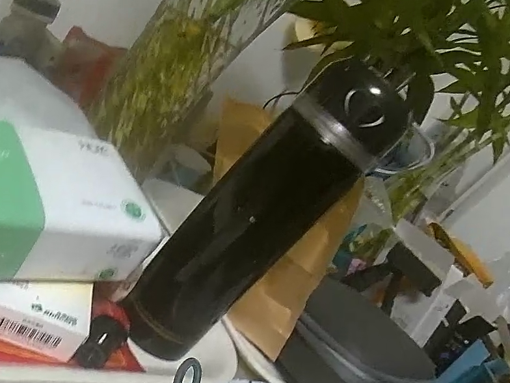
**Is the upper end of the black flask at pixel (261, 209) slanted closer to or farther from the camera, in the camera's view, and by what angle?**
closer by 14 deg

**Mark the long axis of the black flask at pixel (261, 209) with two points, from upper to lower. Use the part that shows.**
(383, 79) and (140, 346)

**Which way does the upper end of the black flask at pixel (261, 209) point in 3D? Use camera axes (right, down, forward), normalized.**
(0.64, -0.74, -0.19)

